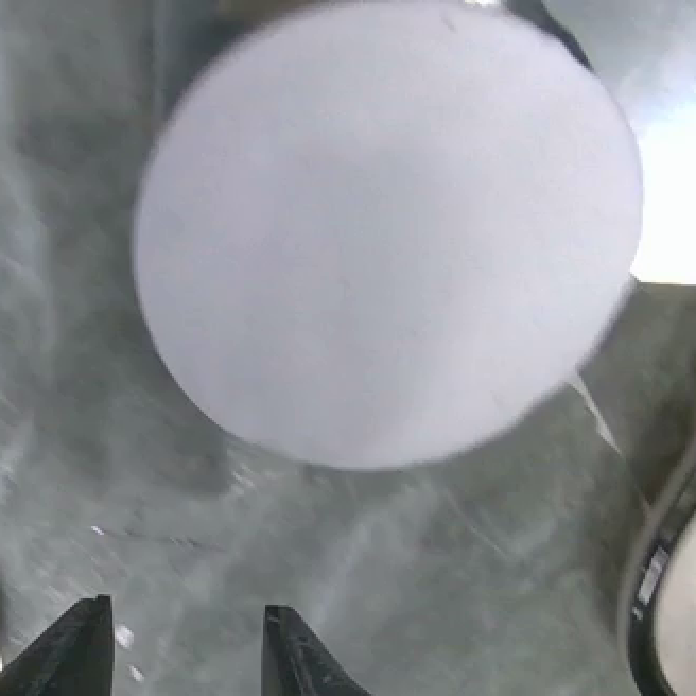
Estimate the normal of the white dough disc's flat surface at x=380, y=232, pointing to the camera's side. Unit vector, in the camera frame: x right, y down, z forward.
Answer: x=0.06, y=0.41, z=-0.91
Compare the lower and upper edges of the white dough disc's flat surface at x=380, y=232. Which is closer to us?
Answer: Upper.
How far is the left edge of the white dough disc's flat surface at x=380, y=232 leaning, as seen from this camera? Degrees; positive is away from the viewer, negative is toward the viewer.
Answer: -6
